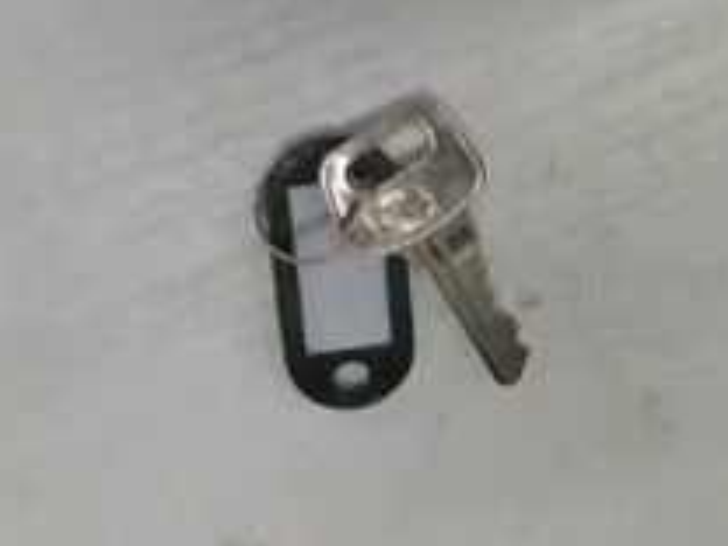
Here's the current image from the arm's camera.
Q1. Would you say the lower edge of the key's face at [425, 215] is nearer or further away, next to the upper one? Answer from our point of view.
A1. Further away

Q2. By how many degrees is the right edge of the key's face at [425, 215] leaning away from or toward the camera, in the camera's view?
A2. Away from the camera by 7 degrees

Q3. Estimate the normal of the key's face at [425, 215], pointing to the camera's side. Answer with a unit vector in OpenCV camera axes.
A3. [0.08, 0.41, -0.91]

